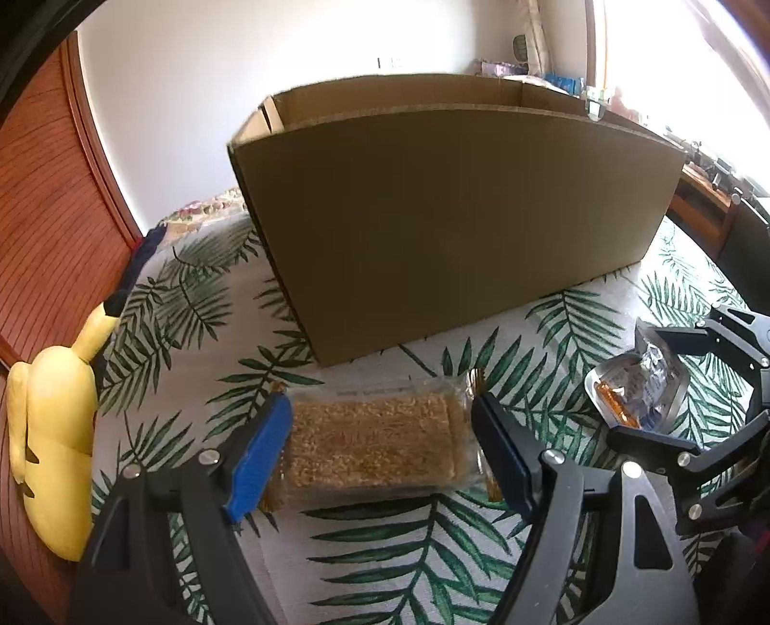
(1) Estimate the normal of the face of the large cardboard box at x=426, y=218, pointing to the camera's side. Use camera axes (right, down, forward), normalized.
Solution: (0.30, 0.73, -0.61)
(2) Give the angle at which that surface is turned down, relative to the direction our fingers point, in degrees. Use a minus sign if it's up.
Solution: 36
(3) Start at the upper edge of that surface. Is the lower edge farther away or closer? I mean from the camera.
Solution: Farther away
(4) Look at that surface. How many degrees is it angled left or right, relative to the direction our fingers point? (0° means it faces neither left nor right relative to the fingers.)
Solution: Right by 20 deg
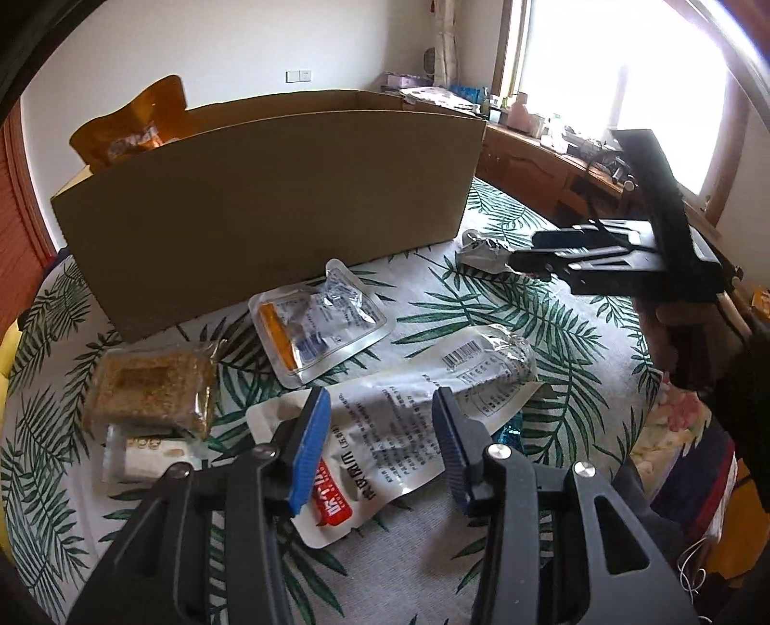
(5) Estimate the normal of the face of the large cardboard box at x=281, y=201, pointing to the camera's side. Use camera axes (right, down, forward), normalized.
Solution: (0.51, 0.68, -0.52)
